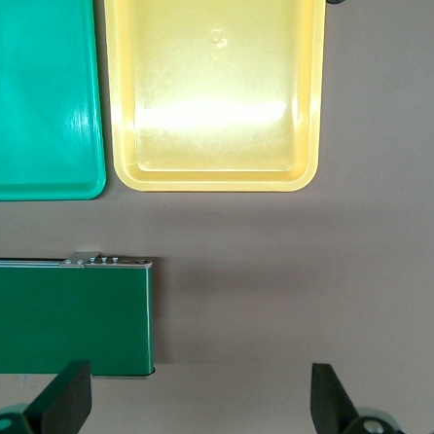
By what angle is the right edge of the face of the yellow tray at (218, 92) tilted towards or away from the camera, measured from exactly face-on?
1 deg towards the camera
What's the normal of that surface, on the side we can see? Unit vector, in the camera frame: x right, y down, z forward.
[-0.03, 0.17, -0.99]
